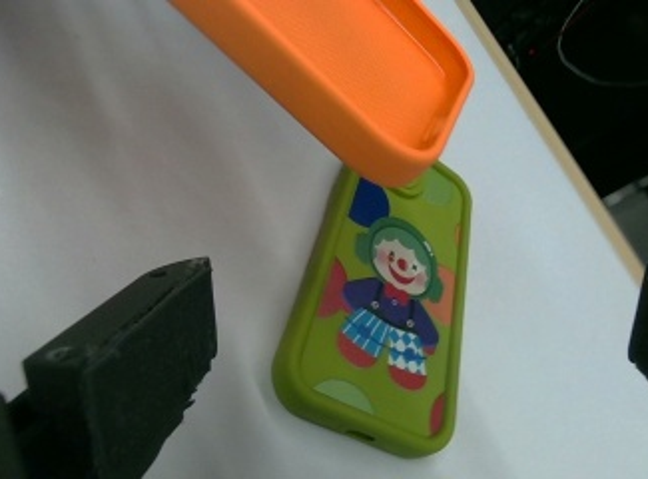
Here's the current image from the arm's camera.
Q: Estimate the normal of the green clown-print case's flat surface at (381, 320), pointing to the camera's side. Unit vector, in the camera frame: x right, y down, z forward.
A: [0.49, -0.42, -0.76]
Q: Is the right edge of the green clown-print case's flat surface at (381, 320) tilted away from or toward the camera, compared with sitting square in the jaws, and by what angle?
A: Away by 35°
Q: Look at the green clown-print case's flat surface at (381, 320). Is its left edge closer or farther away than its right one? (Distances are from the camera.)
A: Closer
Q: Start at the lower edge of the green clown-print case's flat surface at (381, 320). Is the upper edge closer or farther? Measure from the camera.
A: Farther
